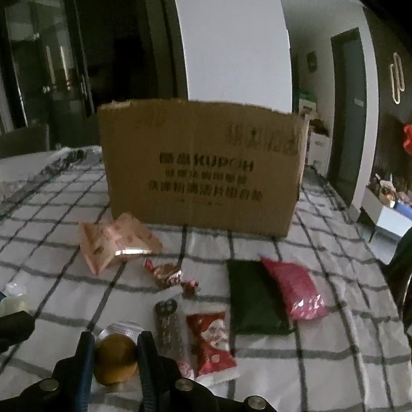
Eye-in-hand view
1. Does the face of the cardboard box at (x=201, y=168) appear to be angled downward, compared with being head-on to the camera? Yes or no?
yes
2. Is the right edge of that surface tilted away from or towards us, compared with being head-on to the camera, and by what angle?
1° towards
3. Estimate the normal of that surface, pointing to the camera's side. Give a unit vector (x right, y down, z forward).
(-0.02, 0.46, -0.89)
